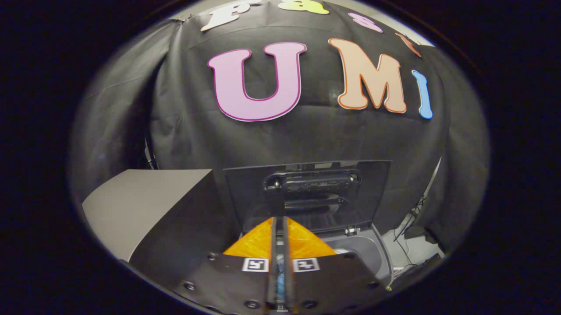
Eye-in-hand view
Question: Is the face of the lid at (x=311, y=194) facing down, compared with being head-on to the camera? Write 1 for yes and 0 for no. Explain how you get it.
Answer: Normal (right, down, forward): [-0.03, 0.30, -0.95]
Result: 1

